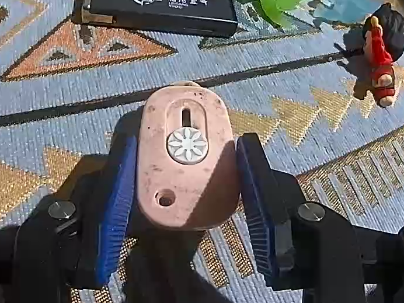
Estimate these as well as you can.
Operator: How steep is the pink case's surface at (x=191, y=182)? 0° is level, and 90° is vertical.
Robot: 13 deg.
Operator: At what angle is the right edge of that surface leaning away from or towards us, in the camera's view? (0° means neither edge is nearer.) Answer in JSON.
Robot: {"direction": "away", "degrees": 3}
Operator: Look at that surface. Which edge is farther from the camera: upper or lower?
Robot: Upper.
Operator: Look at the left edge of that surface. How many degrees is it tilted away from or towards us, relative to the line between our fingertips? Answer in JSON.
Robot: {"direction": "towards", "degrees": 1}
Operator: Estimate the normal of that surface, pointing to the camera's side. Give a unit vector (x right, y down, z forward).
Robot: x=0.08, y=-0.29, z=-0.95
